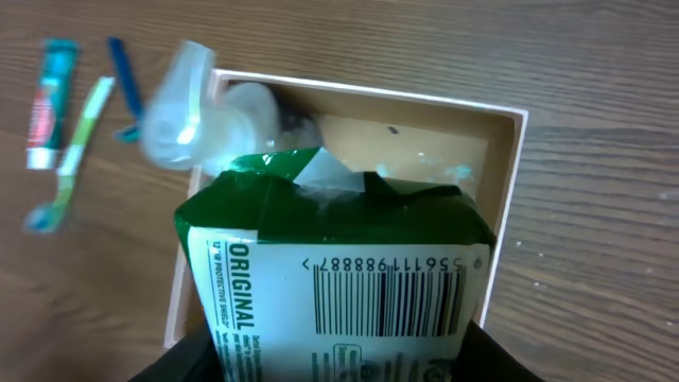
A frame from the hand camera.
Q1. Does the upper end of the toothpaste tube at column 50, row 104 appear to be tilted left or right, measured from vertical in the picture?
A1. right

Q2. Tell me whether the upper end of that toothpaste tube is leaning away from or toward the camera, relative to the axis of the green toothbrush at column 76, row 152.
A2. away from the camera

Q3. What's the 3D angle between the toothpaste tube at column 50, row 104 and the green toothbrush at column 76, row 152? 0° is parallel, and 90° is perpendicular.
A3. 19°

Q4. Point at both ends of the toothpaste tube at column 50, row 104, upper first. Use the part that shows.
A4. column 62, row 37 and column 38, row 169

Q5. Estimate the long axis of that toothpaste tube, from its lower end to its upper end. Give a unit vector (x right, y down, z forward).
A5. [0.14, -0.99, 0.03]

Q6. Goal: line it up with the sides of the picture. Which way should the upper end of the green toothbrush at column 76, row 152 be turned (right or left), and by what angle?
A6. turn it left by 20°

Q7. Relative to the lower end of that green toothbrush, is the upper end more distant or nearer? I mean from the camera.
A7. nearer

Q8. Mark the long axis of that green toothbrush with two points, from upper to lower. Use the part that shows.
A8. column 104, row 74 and column 46, row 234

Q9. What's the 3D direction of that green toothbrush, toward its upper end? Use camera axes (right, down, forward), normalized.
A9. [0.42, -0.90, -0.11]

